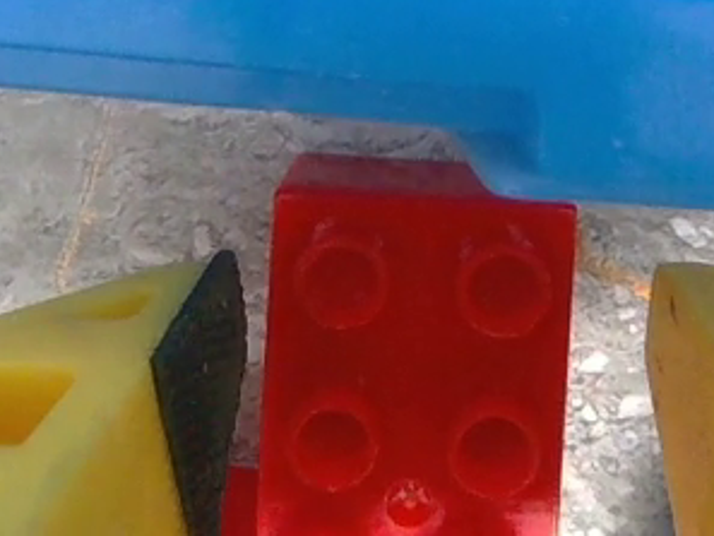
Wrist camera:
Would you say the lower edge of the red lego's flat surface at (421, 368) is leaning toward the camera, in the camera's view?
no
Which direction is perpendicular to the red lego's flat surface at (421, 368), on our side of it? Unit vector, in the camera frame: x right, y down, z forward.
(-0.07, 0.31, -0.95)
